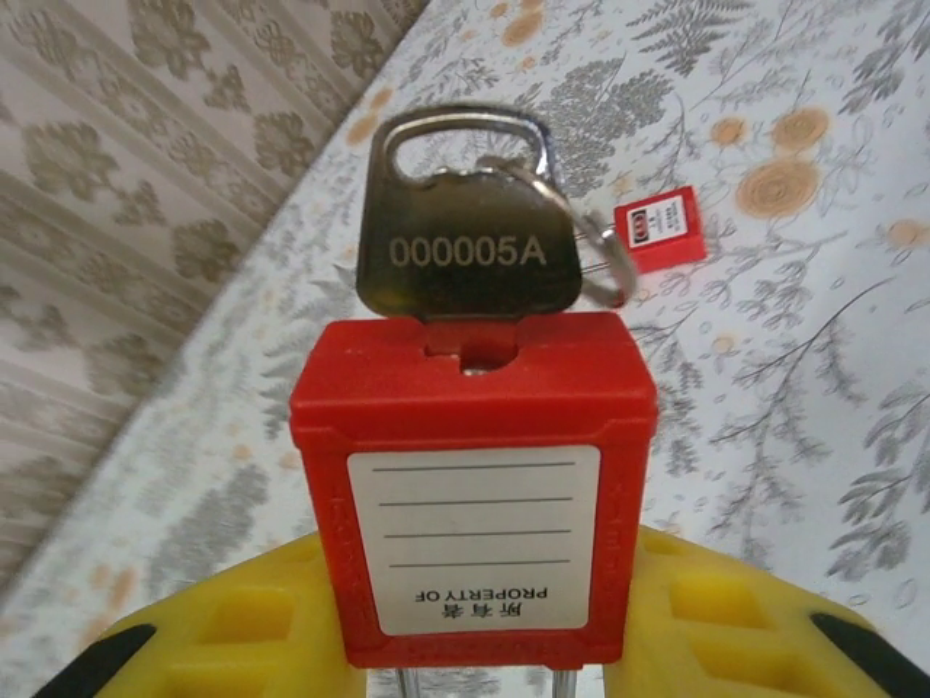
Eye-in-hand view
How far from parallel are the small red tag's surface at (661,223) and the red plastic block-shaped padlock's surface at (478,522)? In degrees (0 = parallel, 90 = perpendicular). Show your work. Normal (right, down, forward): [-0.51, -0.42, -0.75]
Other normal: [-0.01, 0.45, -0.89]
Result: 61°.
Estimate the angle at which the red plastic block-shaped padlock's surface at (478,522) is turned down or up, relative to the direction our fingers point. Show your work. Normal (right, down, forward): [-0.01, 0.45, -0.89]
Fingers: [0.01, -0.43, 0.90]
Result: Down by 1°.
